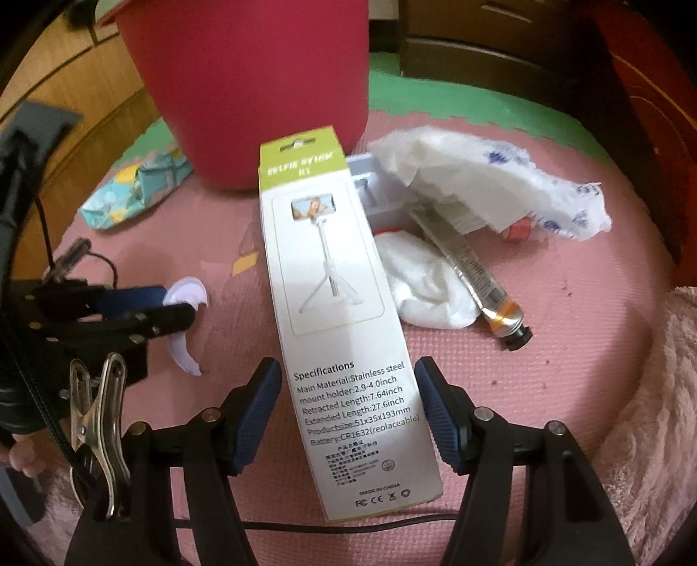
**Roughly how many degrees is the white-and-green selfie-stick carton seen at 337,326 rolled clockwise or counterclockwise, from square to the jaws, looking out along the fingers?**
counterclockwise by 18°

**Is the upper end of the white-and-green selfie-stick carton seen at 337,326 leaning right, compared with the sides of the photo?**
no

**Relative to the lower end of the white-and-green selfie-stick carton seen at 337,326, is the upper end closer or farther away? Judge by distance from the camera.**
farther away

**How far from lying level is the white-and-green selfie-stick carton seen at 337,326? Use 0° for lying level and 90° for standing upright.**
10°

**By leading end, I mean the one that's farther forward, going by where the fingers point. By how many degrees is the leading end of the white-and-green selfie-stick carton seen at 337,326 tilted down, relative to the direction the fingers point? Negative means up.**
-56

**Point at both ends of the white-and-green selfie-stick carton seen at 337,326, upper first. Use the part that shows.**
290,134 and 391,514

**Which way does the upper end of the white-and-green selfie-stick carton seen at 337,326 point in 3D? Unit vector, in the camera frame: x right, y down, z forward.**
[-0.26, -0.90, 0.34]

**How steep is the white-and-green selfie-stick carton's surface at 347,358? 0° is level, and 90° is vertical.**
11°

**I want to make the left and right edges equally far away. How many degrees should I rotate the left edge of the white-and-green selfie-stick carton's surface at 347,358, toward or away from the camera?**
turn it toward the camera by 2°

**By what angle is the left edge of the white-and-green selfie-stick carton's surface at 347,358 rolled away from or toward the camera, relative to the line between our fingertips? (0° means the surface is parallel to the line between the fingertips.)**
away from the camera by 2°

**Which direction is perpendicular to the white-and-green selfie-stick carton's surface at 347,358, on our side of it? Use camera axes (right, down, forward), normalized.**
[-0.03, -0.35, -0.94]

